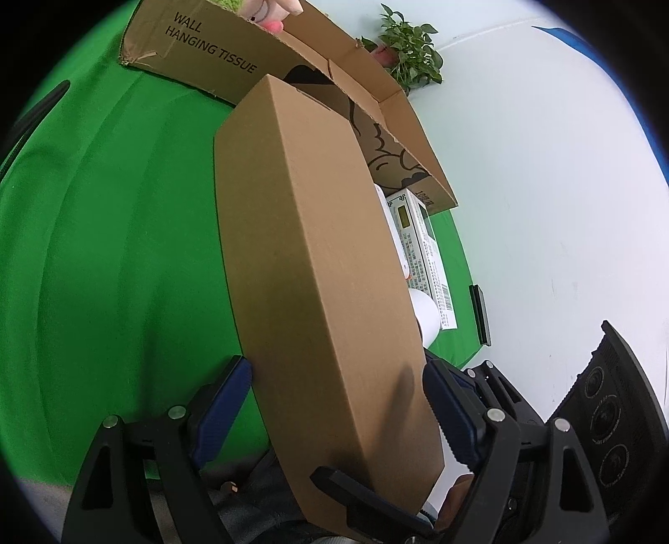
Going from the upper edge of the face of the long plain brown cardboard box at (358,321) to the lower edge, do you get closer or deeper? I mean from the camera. Closer
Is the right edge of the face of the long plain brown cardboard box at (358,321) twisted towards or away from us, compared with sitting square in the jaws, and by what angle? 46 deg away
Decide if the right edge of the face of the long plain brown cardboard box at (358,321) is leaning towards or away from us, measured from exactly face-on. Away
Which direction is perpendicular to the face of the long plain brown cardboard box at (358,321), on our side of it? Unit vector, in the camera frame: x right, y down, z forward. [0.72, -0.32, -0.62]
